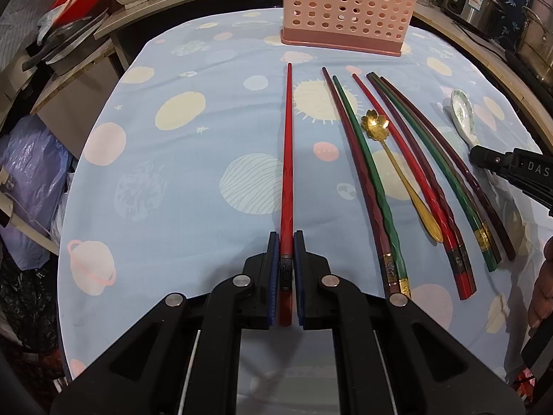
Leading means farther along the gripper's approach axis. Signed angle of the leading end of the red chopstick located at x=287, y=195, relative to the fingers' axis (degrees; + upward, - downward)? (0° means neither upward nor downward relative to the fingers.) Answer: 41
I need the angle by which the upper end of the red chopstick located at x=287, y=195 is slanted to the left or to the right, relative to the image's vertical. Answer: 1° right
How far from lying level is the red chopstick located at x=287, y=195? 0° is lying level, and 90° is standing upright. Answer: 3°
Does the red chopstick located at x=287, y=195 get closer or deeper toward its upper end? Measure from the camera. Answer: deeper
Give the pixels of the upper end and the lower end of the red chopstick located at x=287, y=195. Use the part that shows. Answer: x=289, y=63 and x=284, y=326
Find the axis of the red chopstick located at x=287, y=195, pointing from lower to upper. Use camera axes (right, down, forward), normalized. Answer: (0.04, -0.89, 0.45)
